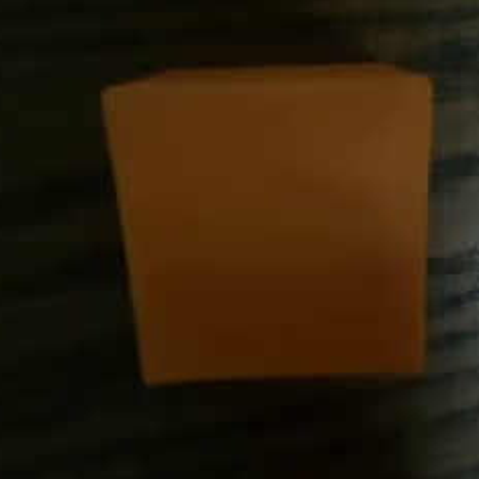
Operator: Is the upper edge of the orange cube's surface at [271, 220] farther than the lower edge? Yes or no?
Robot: no
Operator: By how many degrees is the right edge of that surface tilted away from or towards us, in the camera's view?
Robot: 1° towards us
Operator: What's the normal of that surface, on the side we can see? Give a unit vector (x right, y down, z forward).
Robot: [-0.07, 0.29, -0.96]
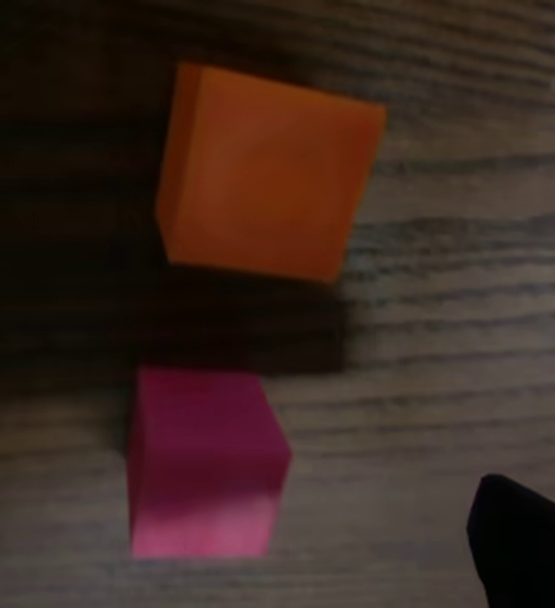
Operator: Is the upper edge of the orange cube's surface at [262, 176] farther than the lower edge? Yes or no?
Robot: no
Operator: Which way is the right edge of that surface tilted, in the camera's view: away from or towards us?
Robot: away from us
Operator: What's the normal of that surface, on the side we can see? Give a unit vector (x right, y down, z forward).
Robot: [0.28, 0.42, -0.86]
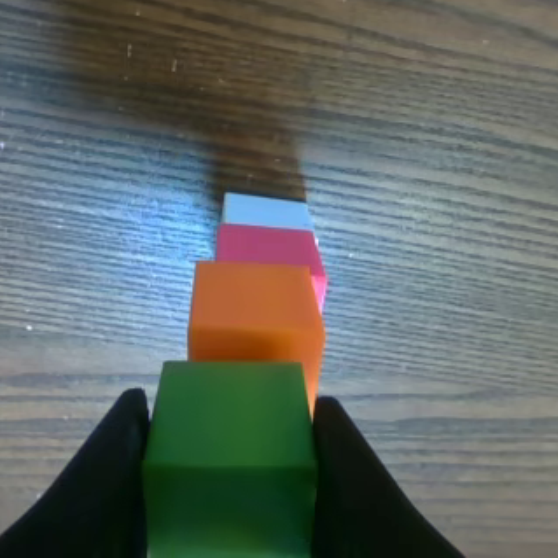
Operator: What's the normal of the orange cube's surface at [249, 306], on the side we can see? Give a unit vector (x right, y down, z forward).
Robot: [0.11, -0.84, -0.54]
